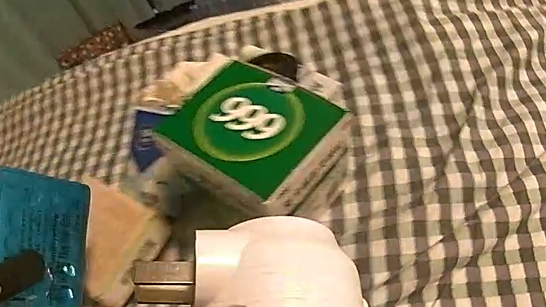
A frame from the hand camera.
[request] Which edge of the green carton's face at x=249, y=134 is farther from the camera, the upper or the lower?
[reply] upper
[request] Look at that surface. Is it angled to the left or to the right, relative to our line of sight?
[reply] left
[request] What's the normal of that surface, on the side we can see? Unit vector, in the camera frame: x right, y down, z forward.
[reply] [-0.11, -0.57, -0.81]
